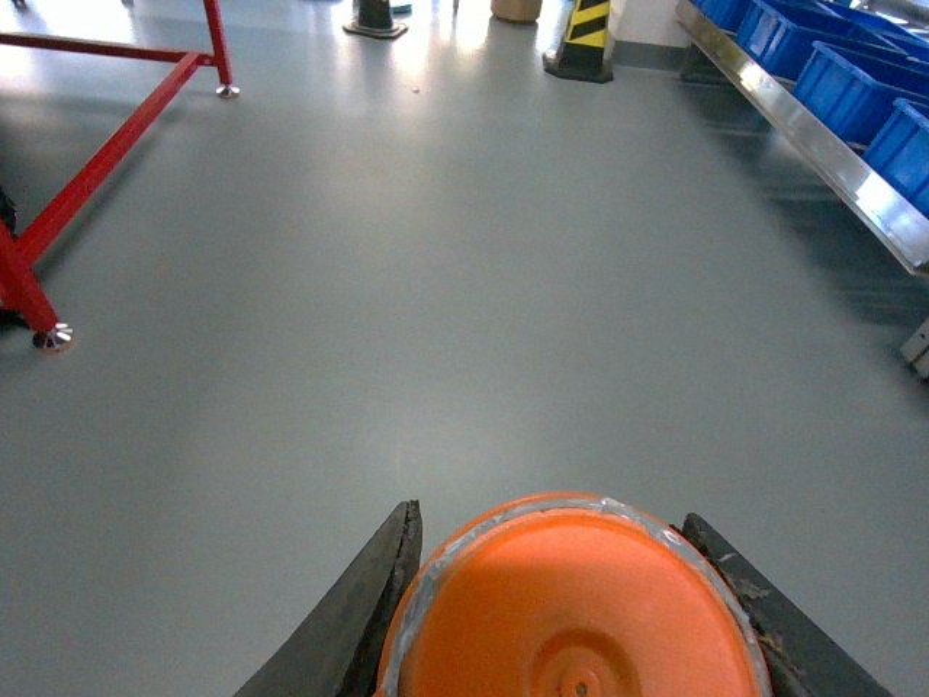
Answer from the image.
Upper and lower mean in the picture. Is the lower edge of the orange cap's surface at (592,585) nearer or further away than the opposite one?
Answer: Nearer.
